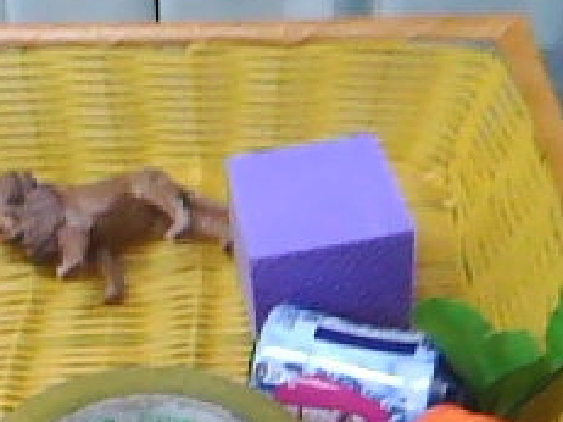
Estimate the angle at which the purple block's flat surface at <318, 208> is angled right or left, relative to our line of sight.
Left by 3 deg

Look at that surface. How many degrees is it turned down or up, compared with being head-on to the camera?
Up by 49 deg

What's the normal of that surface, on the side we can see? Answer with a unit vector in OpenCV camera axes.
(-0.05, -0.76, -0.65)

